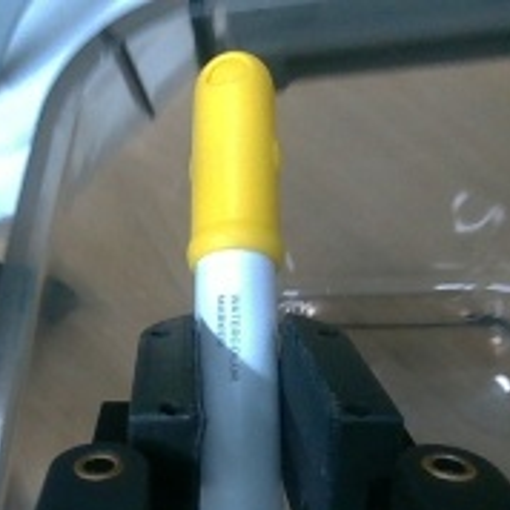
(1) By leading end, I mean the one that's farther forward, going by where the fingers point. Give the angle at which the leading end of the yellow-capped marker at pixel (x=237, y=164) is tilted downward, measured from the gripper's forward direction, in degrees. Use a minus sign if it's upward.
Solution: -54
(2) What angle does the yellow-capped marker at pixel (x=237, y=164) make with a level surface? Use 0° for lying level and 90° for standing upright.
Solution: 2°.
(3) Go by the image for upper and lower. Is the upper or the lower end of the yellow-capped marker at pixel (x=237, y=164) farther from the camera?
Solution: The upper end.
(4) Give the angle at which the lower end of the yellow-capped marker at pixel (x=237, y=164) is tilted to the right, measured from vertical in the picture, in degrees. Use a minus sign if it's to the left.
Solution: 1
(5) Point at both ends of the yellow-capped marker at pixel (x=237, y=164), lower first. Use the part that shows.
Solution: (x=238, y=266) and (x=235, y=52)
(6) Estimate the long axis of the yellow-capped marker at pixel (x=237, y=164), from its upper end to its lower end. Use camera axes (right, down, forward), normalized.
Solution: (0.03, 0.90, -0.44)
